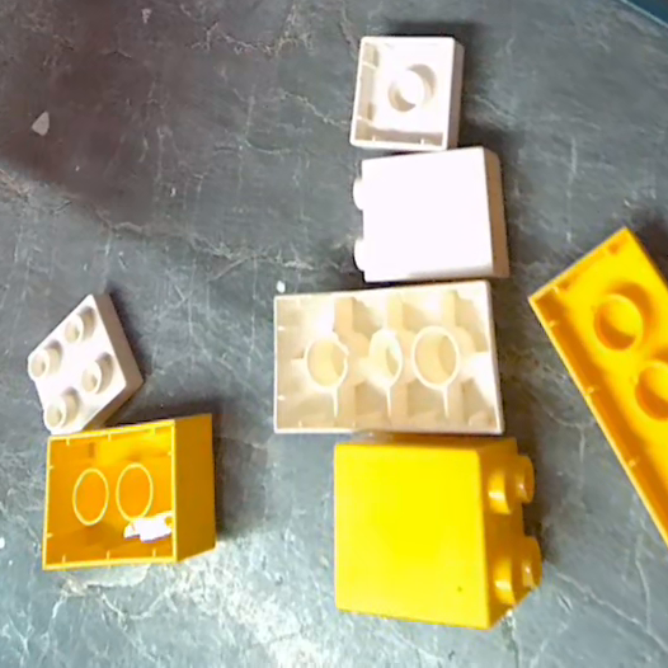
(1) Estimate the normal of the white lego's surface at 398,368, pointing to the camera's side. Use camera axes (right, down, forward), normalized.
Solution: x=-0.46, y=-0.06, z=-0.89
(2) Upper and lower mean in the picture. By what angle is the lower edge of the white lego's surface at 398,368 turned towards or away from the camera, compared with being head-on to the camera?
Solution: 2° towards.
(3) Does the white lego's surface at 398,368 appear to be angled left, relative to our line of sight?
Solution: Yes.
